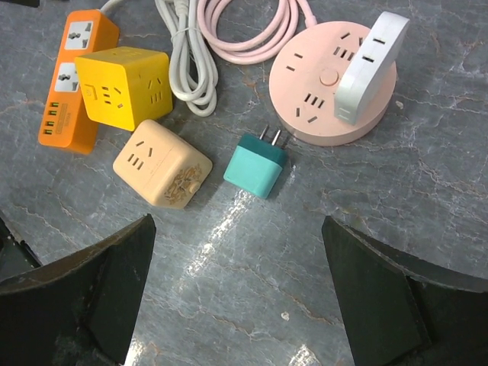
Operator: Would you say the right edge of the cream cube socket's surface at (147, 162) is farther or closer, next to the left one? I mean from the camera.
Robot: closer
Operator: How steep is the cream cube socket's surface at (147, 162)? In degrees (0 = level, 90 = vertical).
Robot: 1°
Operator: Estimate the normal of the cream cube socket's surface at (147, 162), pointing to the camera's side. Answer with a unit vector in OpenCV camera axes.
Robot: x=-0.30, y=-0.15, z=-0.94
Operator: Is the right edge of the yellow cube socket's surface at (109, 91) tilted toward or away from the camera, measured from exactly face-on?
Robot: toward the camera
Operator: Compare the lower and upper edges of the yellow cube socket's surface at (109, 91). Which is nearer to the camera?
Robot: the upper edge
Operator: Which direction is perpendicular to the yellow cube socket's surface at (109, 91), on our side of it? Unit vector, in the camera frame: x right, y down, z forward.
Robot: x=-0.39, y=0.49, z=-0.78
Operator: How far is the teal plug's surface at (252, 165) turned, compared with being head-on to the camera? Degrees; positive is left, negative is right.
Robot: 16
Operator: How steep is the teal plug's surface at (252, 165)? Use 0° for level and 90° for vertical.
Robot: 2°
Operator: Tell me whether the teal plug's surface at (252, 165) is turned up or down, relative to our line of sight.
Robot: up
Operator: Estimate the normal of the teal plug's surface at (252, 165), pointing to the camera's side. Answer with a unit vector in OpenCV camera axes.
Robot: x=-0.29, y=-0.12, z=-0.95
